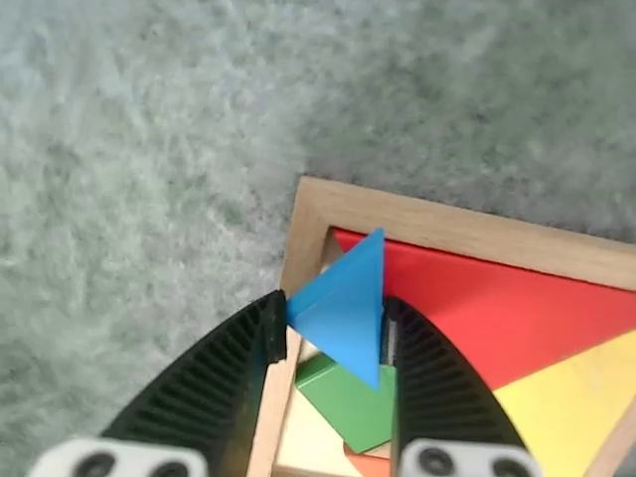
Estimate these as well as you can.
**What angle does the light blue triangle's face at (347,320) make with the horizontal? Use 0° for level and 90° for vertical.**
9°

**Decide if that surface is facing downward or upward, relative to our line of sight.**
down

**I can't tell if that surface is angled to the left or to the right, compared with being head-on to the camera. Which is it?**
left

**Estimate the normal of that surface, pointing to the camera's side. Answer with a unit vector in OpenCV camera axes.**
x=-0.21, y=0.44, z=-0.88

